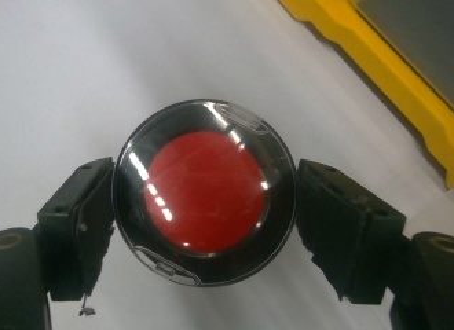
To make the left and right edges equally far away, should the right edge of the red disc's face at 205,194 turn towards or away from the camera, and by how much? turn it 6 deg towards the camera
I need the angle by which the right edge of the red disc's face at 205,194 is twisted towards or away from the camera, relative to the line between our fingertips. 0 deg
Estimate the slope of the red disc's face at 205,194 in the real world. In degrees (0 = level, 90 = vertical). 8 deg
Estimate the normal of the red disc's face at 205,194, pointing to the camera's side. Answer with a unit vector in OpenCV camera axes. x=0.18, y=-0.13, z=-0.98
